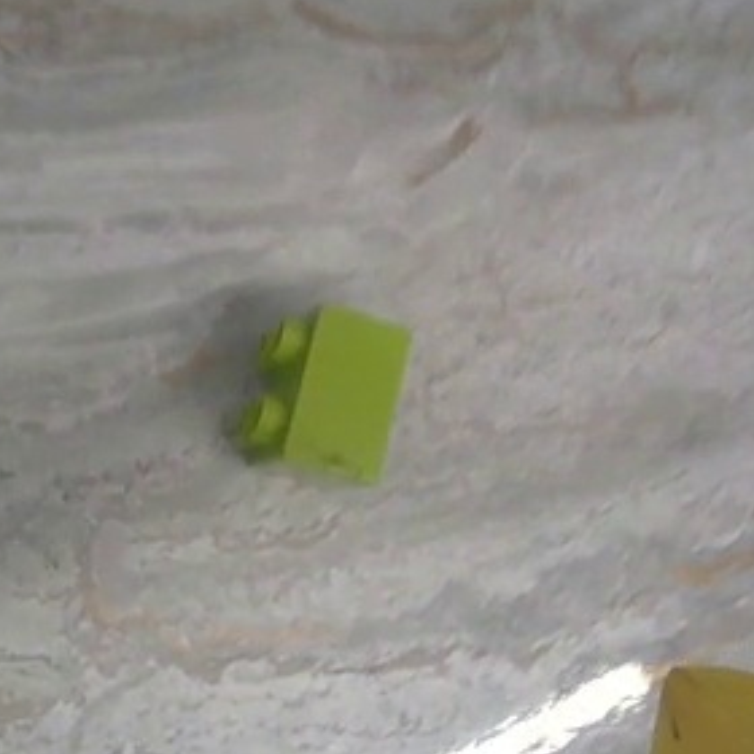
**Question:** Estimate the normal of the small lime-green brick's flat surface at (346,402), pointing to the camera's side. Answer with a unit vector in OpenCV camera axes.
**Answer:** (0.31, -0.11, -0.94)

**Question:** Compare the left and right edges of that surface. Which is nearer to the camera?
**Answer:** left

